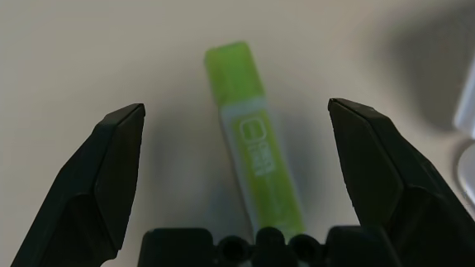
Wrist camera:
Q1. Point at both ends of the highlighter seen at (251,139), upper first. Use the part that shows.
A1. (222,45) and (283,242)

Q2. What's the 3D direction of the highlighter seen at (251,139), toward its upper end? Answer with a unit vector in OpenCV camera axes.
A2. x=-0.27, y=-0.93, z=0.26

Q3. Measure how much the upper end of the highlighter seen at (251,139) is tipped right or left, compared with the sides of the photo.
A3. Left by 17 degrees.

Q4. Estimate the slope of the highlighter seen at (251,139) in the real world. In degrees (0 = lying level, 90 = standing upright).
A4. 1 degree.

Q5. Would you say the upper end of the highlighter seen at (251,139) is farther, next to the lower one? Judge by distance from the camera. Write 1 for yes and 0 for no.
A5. 1

